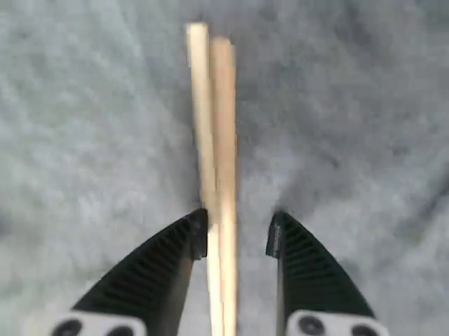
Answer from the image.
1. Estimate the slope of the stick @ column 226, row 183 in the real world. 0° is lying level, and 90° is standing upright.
0°
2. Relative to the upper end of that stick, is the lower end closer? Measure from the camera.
nope
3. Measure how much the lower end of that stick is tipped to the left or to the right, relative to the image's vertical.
2° right
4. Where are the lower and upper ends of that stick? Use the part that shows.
column 230, row 335 and column 222, row 37
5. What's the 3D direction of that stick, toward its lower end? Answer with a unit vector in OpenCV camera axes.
x=0.03, y=0.90, z=0.44
